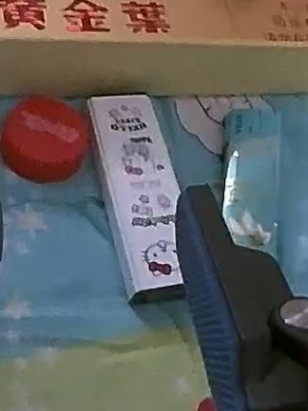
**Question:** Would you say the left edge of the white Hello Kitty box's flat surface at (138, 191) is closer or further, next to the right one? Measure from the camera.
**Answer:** closer

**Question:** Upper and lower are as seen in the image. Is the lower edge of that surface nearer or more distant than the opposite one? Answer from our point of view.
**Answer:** nearer

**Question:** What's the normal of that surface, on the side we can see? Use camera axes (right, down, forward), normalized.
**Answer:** [0.27, -0.48, -0.84]

